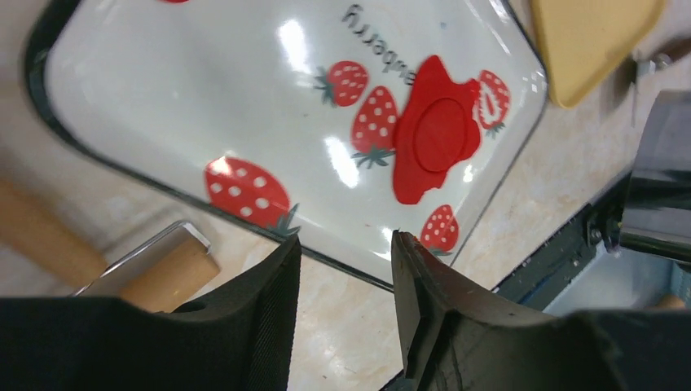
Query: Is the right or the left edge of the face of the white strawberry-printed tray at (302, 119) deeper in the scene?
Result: right
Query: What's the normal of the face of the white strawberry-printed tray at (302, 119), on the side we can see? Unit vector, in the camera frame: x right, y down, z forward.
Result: (0.48, 0.30, -0.82)
